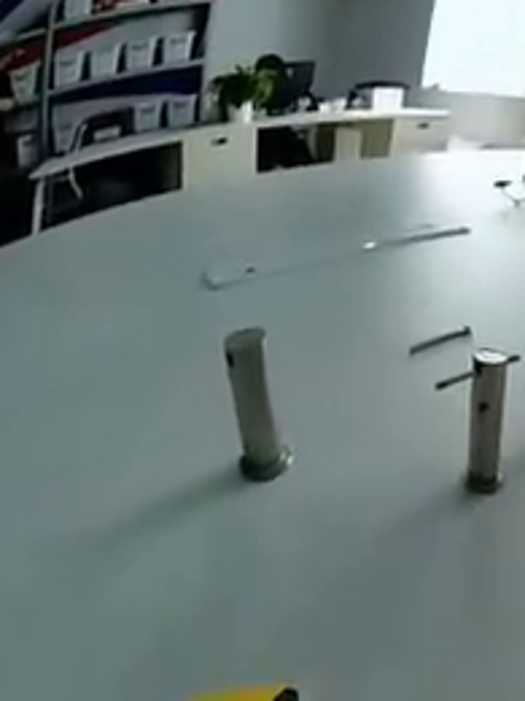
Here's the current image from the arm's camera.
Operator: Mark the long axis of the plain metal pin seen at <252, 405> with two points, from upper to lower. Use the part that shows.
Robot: <240, 330> and <269, 480>
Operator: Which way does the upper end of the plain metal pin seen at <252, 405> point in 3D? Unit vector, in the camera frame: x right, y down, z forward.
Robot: (-0.16, -0.89, -0.42)
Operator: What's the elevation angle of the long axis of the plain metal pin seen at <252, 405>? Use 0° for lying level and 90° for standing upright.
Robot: 89°
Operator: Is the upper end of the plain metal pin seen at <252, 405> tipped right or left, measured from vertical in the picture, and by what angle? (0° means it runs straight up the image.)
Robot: 11° left
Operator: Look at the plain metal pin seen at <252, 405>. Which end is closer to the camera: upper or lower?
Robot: Upper
